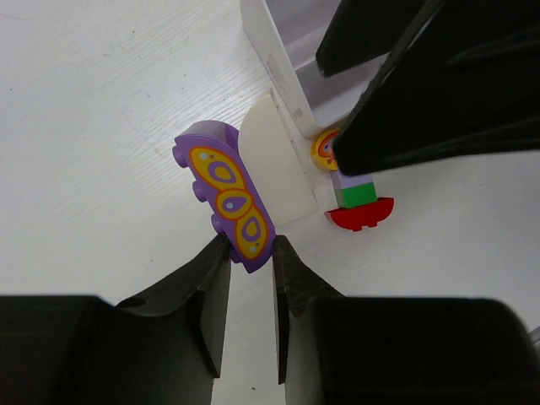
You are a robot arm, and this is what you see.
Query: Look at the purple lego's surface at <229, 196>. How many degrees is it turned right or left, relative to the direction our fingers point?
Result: Left by 1 degree.
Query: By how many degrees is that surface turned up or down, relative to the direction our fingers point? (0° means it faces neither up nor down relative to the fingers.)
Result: Up by 27 degrees.
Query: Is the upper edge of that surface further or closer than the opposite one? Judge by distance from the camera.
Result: Closer.
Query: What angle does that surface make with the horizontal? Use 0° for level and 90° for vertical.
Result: 21 degrees.
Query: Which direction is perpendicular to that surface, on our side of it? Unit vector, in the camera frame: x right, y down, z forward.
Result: (0.00, 0.39, -0.92)
